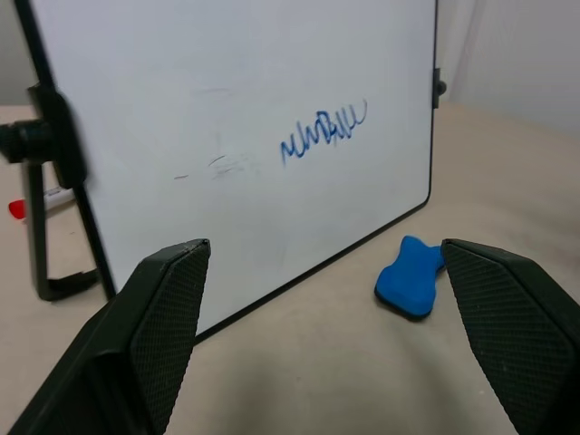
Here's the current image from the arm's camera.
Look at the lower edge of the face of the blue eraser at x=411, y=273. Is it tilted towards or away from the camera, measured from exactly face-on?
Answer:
Towards.
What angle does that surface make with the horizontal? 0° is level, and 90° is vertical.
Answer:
4°.
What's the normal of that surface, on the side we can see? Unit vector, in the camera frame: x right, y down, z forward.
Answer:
(-0.02, -0.84, -0.54)
